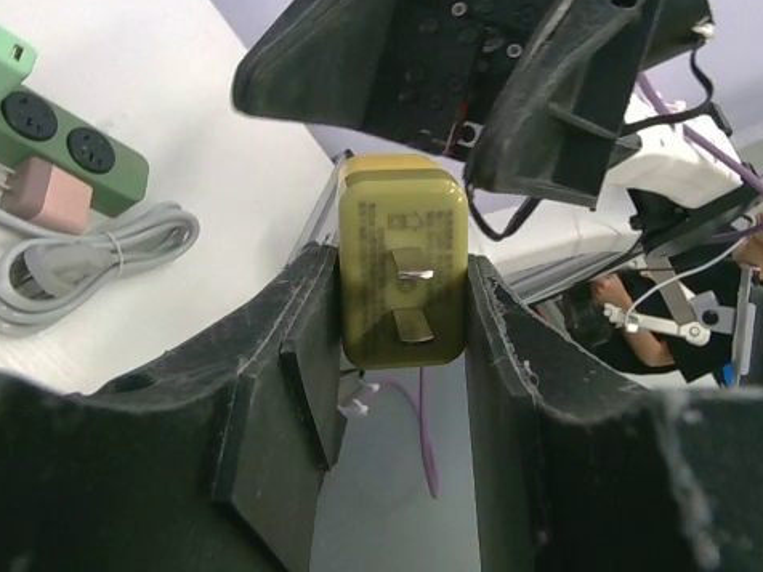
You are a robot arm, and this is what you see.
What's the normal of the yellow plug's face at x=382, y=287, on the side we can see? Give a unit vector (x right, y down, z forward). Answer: (0.00, 0.31, -0.95)
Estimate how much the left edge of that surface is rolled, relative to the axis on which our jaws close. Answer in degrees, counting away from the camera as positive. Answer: -4
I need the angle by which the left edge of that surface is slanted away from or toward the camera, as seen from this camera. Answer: 0 degrees
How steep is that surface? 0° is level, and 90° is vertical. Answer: 71 degrees
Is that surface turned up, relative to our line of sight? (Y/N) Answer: N
